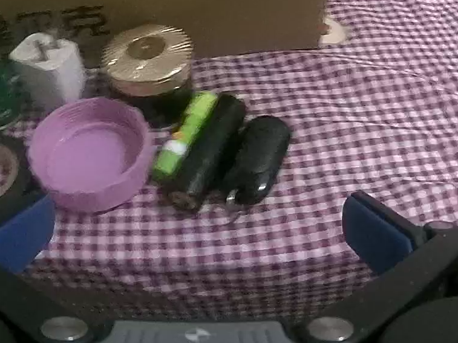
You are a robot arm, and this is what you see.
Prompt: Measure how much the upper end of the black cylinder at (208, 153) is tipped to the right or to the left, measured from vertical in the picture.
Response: 30° to the right

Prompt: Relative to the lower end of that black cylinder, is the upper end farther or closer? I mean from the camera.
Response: farther

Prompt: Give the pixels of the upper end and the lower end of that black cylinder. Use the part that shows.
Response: (238, 98) and (177, 208)

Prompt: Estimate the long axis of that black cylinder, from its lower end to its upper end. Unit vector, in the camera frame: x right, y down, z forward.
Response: (0.39, -0.77, 0.50)

